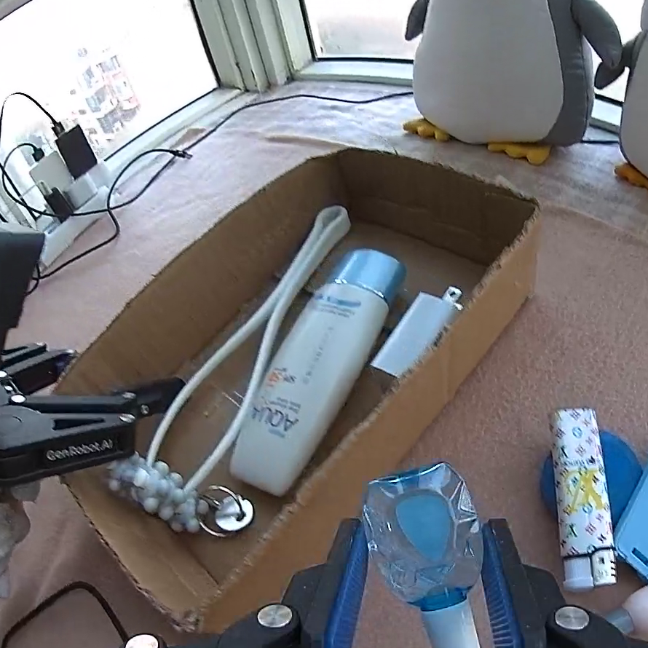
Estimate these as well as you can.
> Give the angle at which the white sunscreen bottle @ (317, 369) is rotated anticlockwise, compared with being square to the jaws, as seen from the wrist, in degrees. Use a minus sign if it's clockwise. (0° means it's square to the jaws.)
-27
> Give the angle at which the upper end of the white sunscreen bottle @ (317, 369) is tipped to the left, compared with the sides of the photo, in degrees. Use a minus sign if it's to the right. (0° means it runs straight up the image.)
-29
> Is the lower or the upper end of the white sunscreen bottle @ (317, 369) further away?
Upper
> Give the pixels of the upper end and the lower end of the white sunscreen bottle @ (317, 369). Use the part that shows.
(386, 254) and (254, 488)
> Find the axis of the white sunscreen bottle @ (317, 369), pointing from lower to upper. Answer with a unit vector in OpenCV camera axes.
x=0.47, y=-0.79, z=0.40
